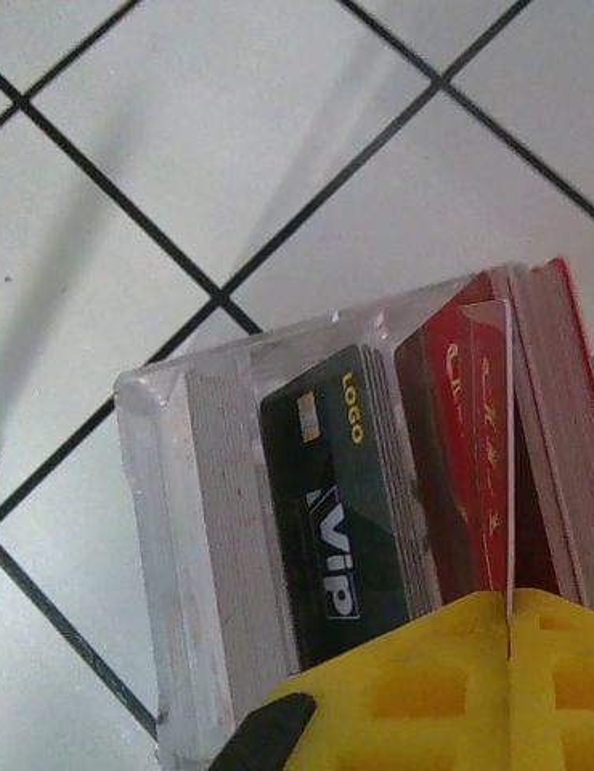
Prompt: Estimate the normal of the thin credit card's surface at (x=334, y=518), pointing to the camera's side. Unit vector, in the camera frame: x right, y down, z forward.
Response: [-0.78, -0.07, -0.62]

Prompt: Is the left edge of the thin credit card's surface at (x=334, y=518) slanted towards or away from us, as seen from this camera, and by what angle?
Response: 49 degrees away

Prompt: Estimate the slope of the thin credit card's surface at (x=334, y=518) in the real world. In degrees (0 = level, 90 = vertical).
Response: 33 degrees

